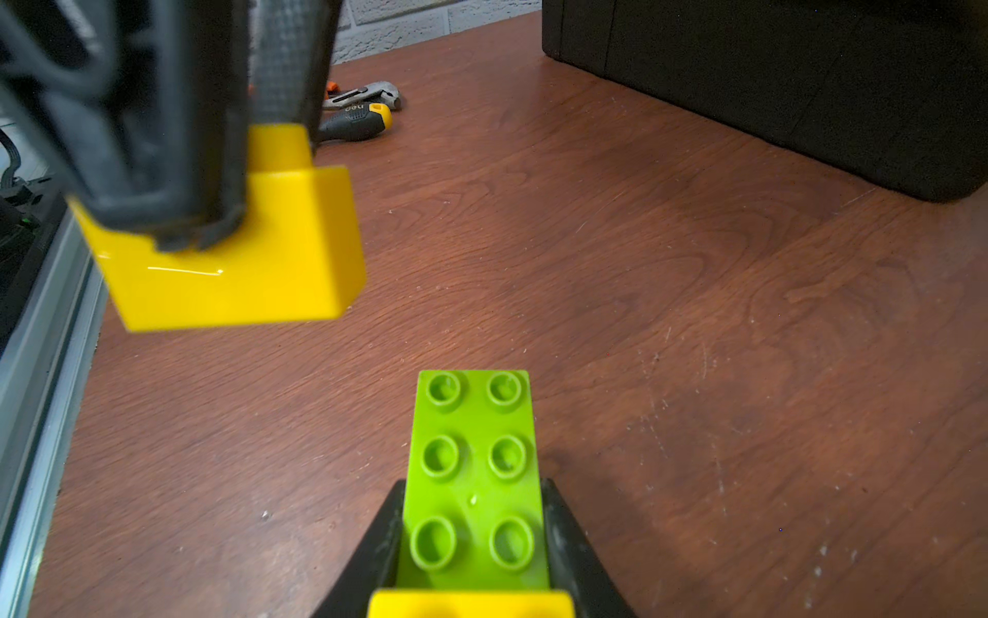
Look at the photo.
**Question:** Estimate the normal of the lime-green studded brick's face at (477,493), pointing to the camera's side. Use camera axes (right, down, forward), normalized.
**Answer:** [0.03, -0.62, -0.79]

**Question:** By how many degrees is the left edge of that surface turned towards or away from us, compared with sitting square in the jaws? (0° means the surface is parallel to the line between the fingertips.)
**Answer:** 0 deg

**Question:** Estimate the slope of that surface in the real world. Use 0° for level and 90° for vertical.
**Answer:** 6 deg

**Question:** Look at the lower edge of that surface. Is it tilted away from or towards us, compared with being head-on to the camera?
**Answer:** towards

